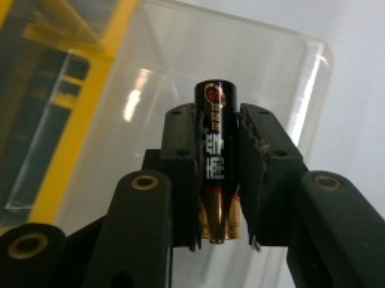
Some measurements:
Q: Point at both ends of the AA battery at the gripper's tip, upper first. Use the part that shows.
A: (215, 79) and (220, 242)
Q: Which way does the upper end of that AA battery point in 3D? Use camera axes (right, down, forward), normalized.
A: [0.00, -0.97, 0.26]
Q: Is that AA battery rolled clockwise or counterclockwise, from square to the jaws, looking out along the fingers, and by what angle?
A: 0 degrees
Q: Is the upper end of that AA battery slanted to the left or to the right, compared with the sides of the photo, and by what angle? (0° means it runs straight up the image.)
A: To the left by 2 degrees
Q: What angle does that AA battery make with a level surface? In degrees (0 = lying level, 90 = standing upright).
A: 6 degrees
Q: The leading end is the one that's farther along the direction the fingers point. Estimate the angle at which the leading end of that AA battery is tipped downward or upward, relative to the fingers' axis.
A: Upward by 54 degrees
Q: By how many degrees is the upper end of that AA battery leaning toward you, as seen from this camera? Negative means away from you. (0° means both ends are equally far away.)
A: -13
